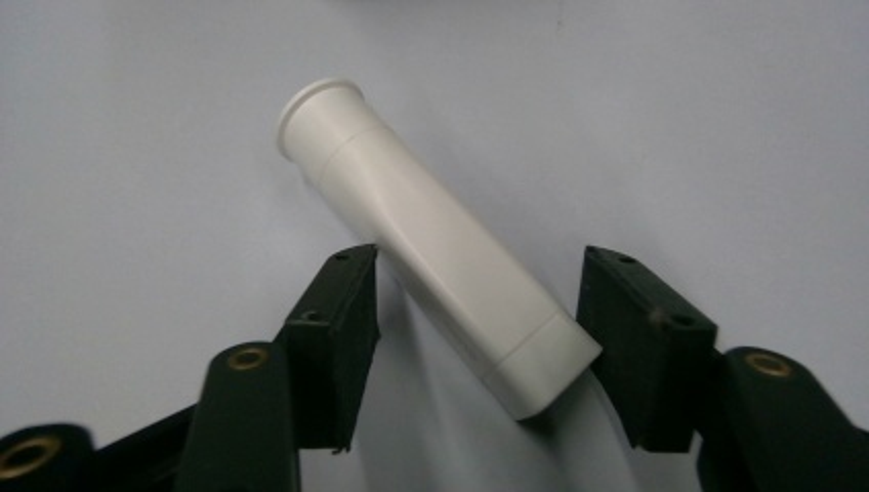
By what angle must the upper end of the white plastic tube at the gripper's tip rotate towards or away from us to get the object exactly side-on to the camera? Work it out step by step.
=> Ends: upper <301, 90>; lower <561, 393>
Axis, lower to upper (right, down, forward): x=-0.63, y=-0.74, z=0.23
Result: turn it towards us by 17°
